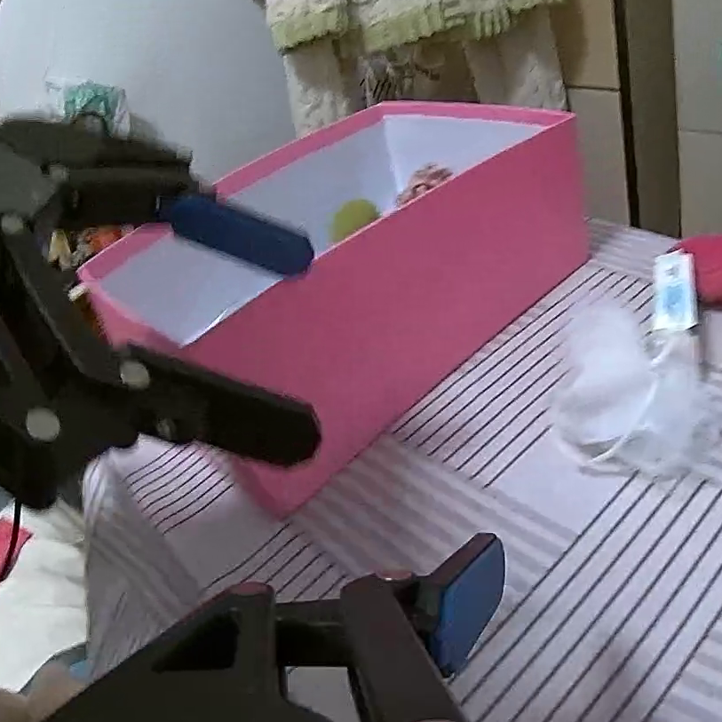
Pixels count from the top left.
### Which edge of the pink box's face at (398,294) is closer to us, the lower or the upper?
the upper edge

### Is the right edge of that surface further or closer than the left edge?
further

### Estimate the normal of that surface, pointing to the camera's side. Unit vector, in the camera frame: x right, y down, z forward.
x=0.62, y=0.27, z=-0.74

